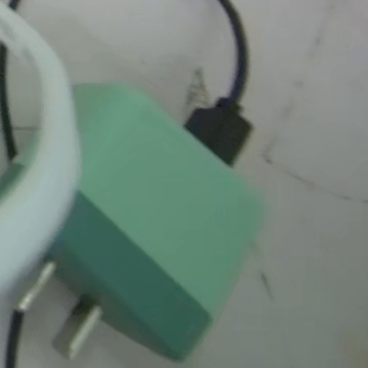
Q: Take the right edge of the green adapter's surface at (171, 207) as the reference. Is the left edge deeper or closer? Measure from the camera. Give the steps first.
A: Normal (right, down, forward): [0.63, 0.04, -0.78]
Result: closer
